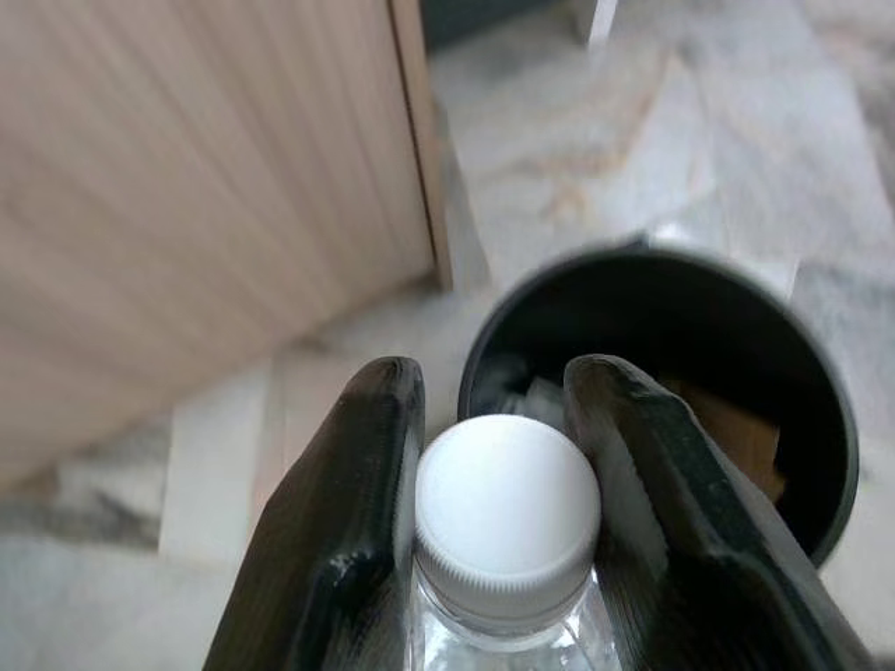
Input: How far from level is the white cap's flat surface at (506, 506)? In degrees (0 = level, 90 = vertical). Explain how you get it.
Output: Normal (right, down, forward): [-0.04, -0.70, -0.71]
Up: [-0.05, -0.29, -0.95]
Result: 28°
